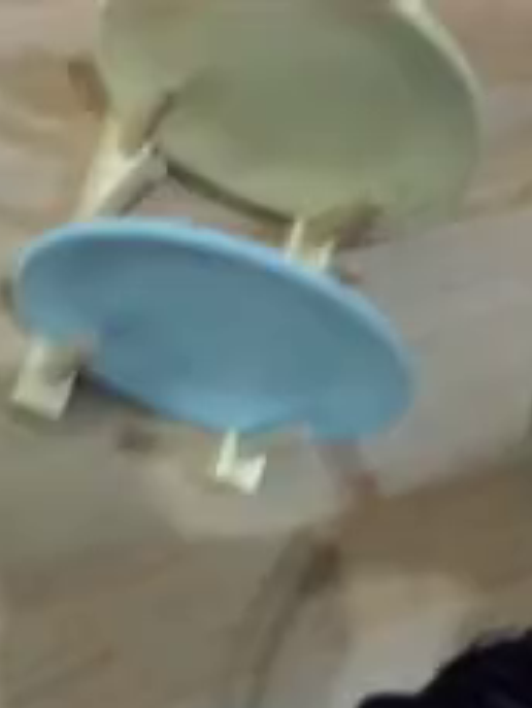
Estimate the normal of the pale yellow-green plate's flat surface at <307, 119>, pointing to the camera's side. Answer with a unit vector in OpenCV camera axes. [-0.26, 0.87, -0.42]
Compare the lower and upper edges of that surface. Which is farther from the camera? lower
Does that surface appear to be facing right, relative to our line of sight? no
